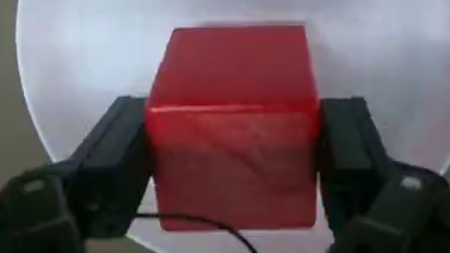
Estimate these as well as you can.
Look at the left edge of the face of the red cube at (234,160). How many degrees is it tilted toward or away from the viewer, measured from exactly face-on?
away by 4°
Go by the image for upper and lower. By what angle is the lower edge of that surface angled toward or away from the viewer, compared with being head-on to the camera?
away by 38°
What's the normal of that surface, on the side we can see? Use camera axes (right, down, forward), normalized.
x=-0.08, y=0.56, z=-0.83
